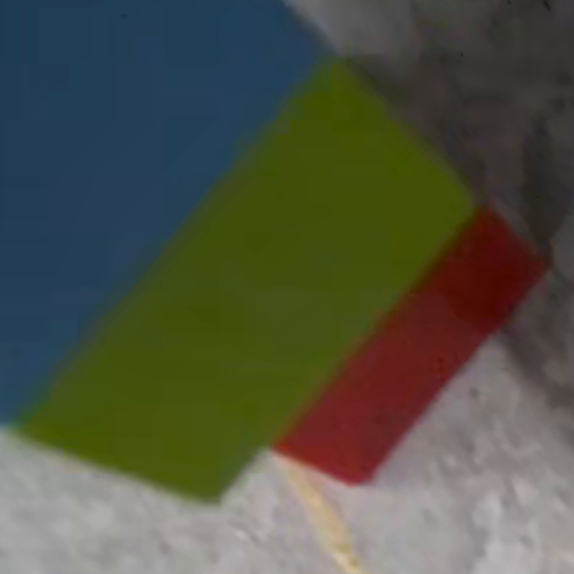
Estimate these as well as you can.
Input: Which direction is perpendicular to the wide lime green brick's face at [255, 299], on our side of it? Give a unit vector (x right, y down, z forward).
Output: [0.57, 0.56, -0.61]
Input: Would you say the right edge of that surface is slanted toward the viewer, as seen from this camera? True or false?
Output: false
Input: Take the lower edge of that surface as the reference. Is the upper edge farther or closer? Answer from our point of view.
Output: closer
